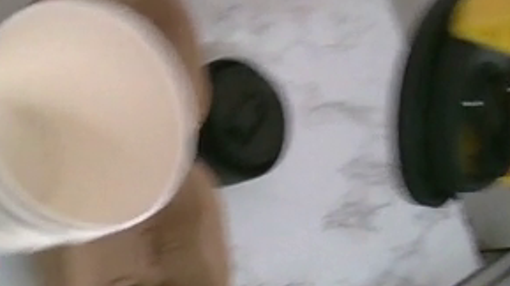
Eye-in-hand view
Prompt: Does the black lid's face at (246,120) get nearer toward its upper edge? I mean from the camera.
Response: no

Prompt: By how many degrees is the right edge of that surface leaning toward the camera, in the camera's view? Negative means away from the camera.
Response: -38

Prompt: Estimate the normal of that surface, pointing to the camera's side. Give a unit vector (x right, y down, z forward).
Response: (0.61, -0.21, -0.76)

